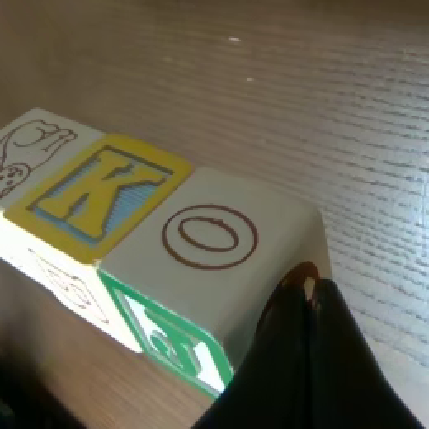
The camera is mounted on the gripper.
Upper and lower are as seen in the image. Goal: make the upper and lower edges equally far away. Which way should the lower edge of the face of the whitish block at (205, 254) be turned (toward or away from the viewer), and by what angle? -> Turn it away from the viewer by 36 degrees
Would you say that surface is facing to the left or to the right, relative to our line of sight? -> Left
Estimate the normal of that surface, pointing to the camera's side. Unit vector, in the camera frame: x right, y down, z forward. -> [-0.25, -0.62, -0.75]
